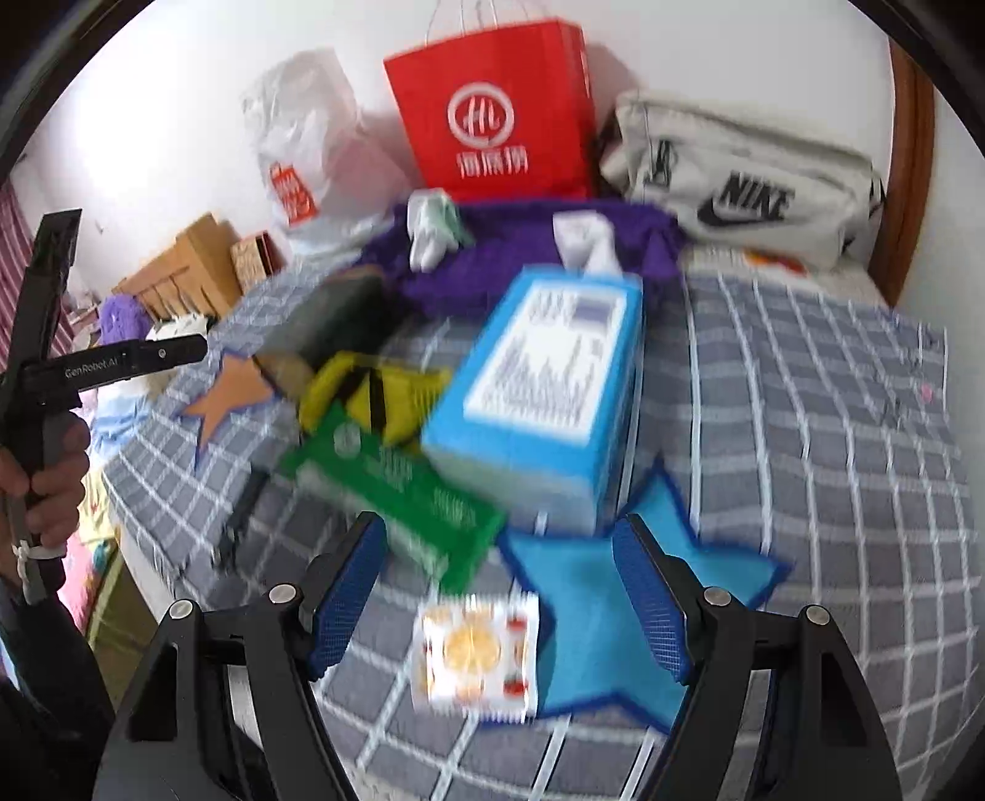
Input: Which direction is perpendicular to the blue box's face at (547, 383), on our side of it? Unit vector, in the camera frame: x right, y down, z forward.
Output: (-0.19, -0.62, -0.76)
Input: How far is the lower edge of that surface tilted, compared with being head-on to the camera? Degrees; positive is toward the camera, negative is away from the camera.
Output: 41
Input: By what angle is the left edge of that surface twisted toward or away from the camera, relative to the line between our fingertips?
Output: 10° away
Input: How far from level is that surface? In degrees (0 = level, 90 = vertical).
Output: 2°
